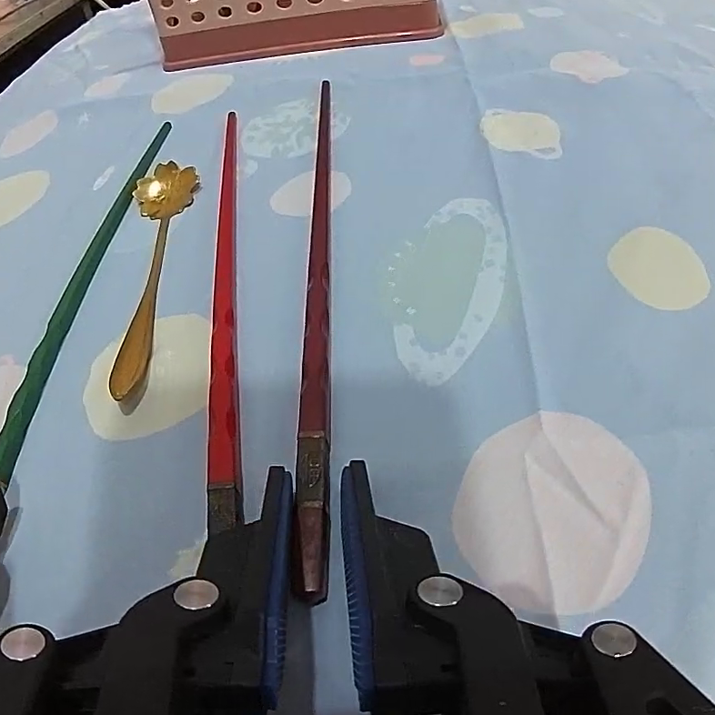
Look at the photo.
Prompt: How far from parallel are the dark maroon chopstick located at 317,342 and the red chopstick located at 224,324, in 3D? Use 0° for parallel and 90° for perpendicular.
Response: 8°

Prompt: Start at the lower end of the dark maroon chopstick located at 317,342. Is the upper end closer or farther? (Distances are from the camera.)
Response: farther

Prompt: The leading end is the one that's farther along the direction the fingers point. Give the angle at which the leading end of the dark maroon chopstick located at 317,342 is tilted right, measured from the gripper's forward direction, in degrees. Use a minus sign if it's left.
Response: 2

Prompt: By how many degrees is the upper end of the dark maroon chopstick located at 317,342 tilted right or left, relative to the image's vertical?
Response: right by 2°

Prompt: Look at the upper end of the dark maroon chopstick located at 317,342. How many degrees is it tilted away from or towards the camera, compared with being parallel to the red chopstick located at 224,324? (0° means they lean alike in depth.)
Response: towards the camera by 1°

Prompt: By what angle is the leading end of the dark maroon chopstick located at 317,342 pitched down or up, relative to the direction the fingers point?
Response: up by 35°

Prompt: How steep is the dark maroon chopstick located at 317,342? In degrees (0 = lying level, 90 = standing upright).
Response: 1°

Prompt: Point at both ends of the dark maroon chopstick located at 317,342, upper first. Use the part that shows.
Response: 327,81 and 307,603

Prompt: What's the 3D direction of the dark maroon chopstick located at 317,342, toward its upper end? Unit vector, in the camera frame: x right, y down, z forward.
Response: x=-0.02, y=-0.77, z=0.63

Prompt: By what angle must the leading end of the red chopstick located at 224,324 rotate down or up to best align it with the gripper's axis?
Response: turn it down by 33°

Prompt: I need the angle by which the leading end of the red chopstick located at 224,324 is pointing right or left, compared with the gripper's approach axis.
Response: left by 7°

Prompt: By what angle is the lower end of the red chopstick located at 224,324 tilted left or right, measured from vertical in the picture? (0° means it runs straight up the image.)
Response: left by 1°

